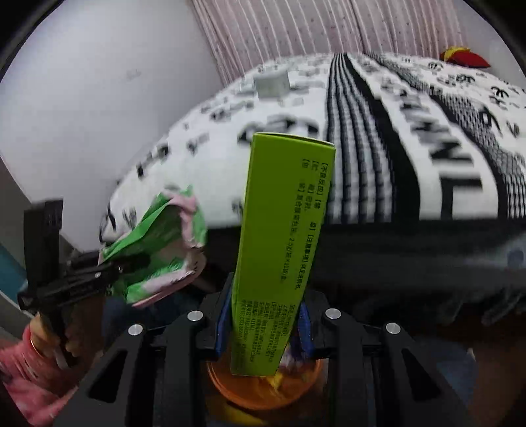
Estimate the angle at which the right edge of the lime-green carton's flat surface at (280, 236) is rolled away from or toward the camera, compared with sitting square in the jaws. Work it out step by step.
Normal (right, down, forward): x=-0.03, y=0.25, z=-0.97
Line between the fingertips: x=1.00, y=0.00, z=-0.01
Result: 1 deg toward
